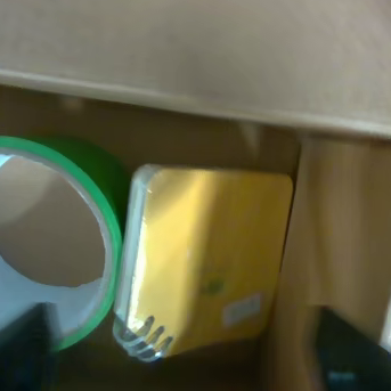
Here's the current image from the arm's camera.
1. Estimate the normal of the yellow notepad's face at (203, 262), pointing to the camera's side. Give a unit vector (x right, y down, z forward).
x=0.57, y=0.19, z=-0.80
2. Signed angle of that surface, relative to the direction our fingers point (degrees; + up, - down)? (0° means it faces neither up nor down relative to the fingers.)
13
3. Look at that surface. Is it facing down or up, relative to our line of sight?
Down.
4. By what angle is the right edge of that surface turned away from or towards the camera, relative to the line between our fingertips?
34° away.
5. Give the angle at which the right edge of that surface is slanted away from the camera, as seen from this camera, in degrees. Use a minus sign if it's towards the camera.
39
